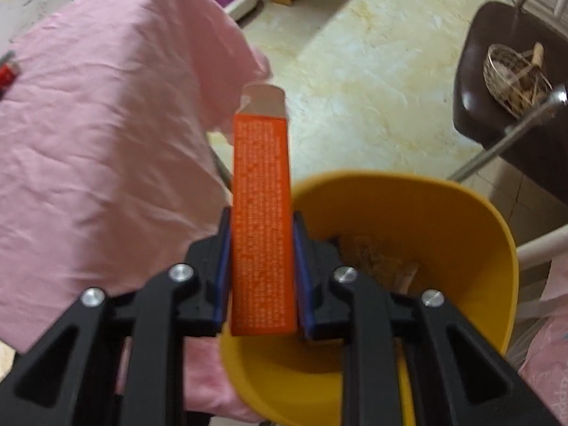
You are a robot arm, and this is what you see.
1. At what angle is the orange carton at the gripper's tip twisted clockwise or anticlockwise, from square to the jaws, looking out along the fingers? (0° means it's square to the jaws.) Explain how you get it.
Ends: upper column 257, row 83; lower column 269, row 335
Axis, lower to upper (right, down, forward): (-0.07, -0.97, 0.23)
Fingers: (-0.07, -0.45, 0.89)
Result: Anticlockwise by 3 degrees.
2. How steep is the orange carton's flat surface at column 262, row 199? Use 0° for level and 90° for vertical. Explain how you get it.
Normal (right, down, forward): (0.14, -0.24, -0.96)
Up: (-0.13, -0.27, -0.95)
Result: 16 degrees.
